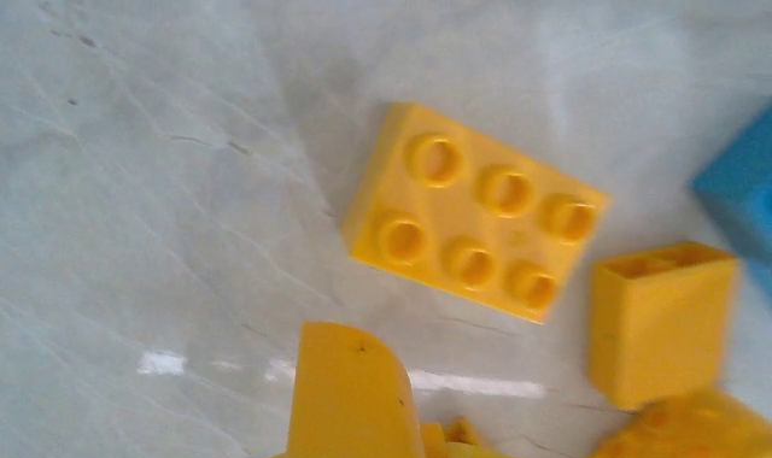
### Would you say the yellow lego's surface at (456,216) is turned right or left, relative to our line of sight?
Right.

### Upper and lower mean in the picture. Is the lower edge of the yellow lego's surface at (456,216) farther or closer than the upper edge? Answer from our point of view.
Farther.

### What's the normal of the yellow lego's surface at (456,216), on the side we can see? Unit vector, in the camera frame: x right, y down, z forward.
[0.21, 0.28, -0.94]

